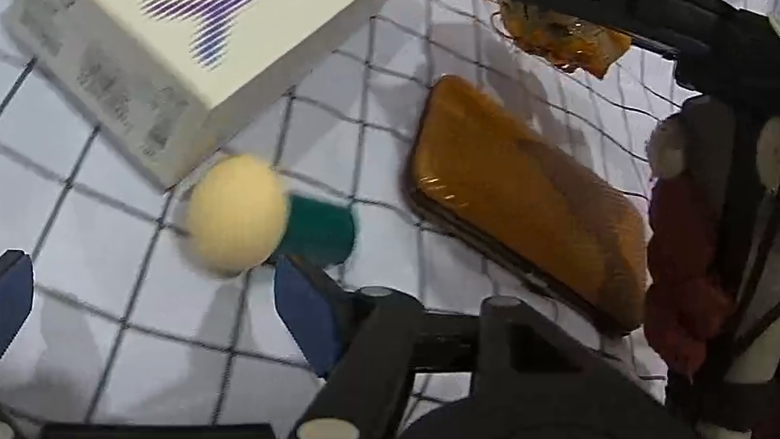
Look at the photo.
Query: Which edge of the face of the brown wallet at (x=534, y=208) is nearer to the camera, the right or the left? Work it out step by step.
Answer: Normal (right, down, forward): x=0.47, y=-0.41, z=-0.78
Result: left
